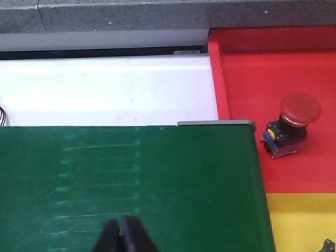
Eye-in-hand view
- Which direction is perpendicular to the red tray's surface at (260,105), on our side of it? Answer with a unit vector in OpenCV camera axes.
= [0.04, -0.57, -0.82]
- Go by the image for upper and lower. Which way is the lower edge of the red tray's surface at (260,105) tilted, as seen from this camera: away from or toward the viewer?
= toward
